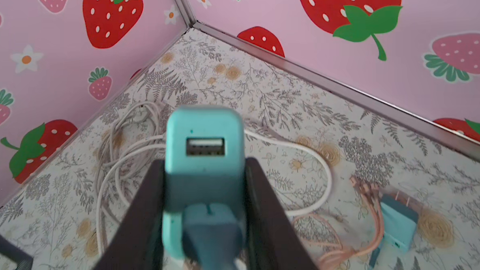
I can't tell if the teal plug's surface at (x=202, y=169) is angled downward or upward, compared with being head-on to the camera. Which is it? downward
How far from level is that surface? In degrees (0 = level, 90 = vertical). 41 deg
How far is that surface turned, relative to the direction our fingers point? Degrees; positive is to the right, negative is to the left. -1
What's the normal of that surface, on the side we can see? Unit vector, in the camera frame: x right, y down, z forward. x=0.12, y=0.11, z=-0.99
